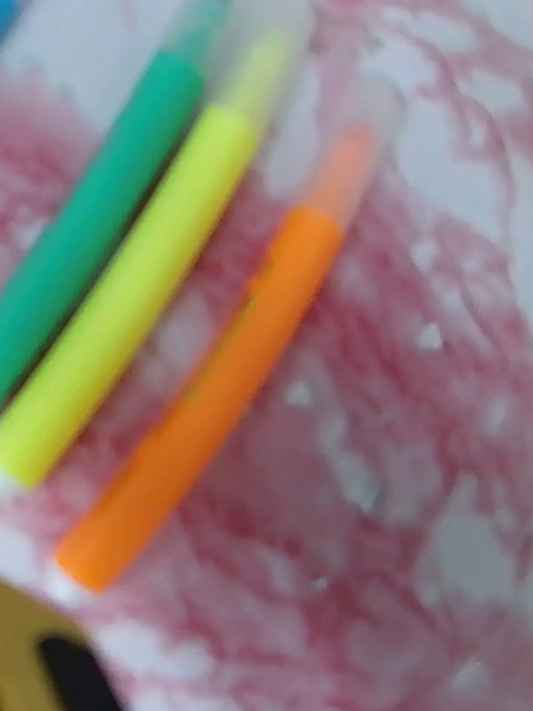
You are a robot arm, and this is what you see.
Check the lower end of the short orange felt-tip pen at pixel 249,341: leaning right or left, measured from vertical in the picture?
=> Left
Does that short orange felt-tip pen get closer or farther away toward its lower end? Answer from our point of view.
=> Closer
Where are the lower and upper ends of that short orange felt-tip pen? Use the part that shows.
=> 72,580 and 382,79
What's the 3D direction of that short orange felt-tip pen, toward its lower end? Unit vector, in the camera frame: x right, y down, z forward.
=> (-0.53, 0.82, -0.20)
